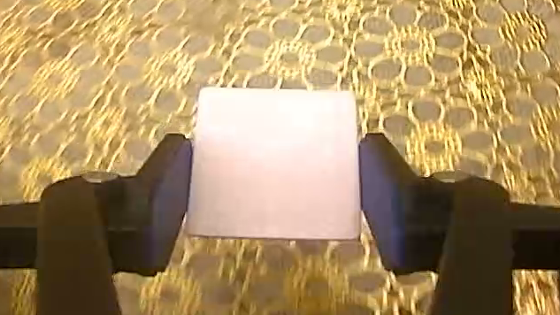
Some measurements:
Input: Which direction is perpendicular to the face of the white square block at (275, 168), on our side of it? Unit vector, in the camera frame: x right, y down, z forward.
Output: (0.03, -0.32, -0.95)
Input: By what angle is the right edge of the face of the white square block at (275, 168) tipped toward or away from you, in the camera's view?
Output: Away from me by 2 deg
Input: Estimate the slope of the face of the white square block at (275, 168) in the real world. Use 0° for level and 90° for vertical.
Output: 8 deg
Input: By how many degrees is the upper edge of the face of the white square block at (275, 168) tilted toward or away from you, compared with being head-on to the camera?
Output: Away from me by 18 deg
